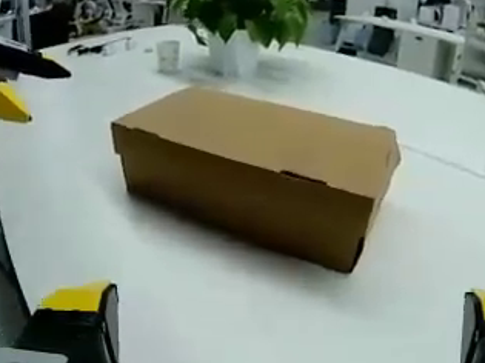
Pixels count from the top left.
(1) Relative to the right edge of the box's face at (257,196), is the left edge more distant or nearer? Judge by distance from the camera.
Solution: more distant
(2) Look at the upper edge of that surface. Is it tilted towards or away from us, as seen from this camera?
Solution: towards
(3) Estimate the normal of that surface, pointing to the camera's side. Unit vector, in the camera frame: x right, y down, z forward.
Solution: (-0.50, 0.51, -0.70)
